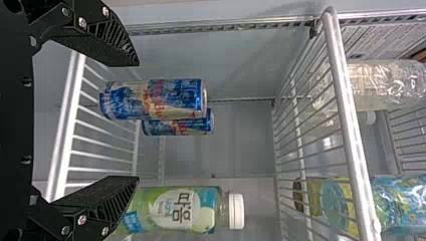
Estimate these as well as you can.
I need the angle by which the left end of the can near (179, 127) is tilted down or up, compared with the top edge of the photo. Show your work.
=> Ends: left (142, 128); right (214, 126)
Result: 1 degree down
